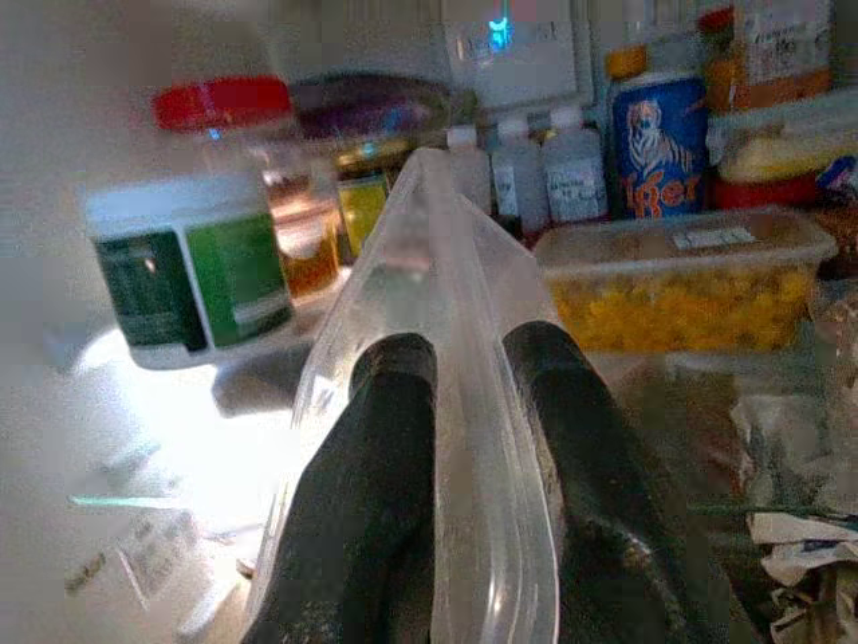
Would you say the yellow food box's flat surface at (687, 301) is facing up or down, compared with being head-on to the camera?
Down.

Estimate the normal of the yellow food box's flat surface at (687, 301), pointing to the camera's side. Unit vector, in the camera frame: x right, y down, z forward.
x=-0.34, y=0.43, z=-0.84

